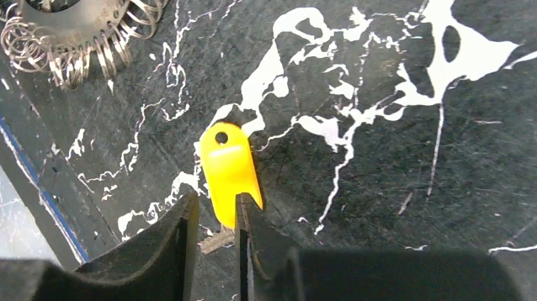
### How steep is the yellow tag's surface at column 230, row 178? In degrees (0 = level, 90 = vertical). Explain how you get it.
Normal (right, down, forward): x=-0.02, y=0.30, z=-0.95
Up: x=-0.53, y=0.32, z=-0.79
Result: 31 degrees

